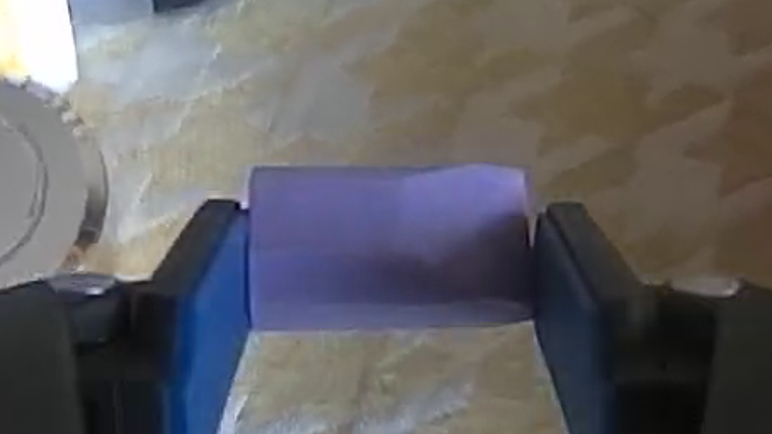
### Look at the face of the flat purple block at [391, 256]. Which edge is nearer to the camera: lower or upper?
Lower.

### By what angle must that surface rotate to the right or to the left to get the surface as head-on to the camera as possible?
Turn it 4 degrees right.

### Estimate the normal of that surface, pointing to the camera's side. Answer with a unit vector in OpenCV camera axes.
[-0.06, -0.46, -0.89]

